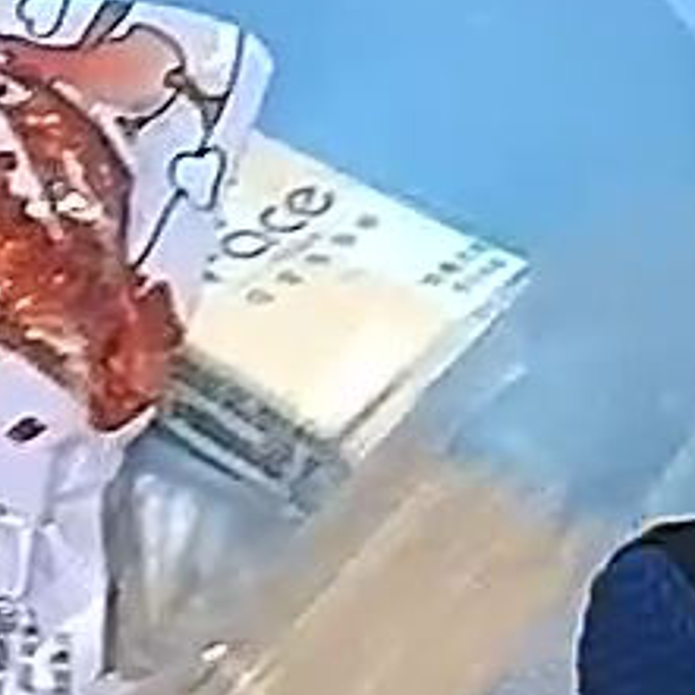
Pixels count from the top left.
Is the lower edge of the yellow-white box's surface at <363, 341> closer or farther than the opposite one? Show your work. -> Normal (right, down, forward): [0.03, -0.77, -0.64]
Result: closer
